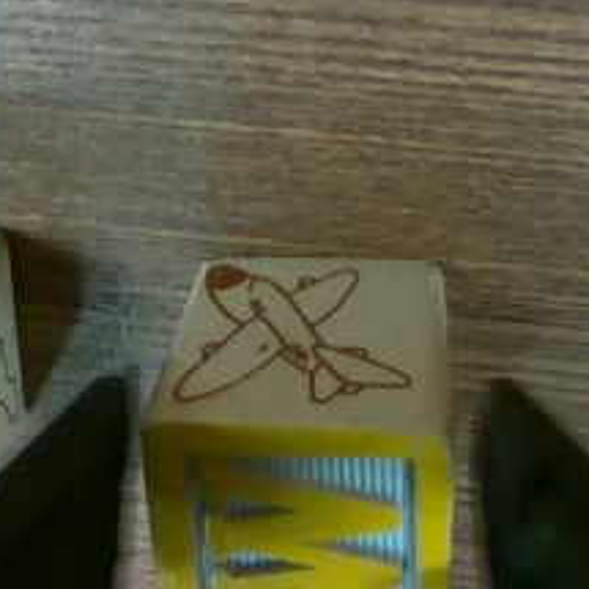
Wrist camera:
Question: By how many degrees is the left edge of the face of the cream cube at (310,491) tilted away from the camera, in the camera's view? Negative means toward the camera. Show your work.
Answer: Normal (right, down, forward): [-0.08, 0.46, -0.88]
Result: 5

